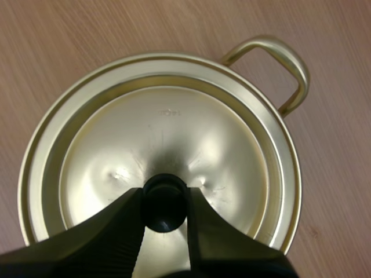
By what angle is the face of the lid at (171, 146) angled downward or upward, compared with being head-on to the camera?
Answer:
Down by 5 degrees.
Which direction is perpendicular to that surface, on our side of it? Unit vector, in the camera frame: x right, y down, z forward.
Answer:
(0.04, 0.06, -1.00)
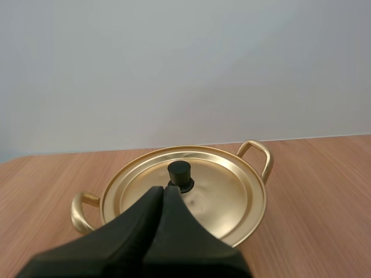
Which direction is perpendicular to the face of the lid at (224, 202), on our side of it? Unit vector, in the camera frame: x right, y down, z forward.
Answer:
(-0.06, -0.88, -0.46)
